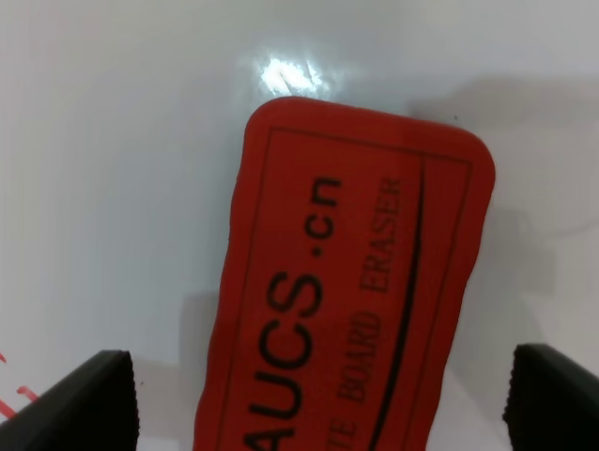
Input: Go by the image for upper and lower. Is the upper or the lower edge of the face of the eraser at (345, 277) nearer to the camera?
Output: The upper edge
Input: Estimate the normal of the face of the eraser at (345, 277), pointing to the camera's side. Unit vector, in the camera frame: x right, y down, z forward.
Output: x=-0.08, y=0.17, z=-0.98
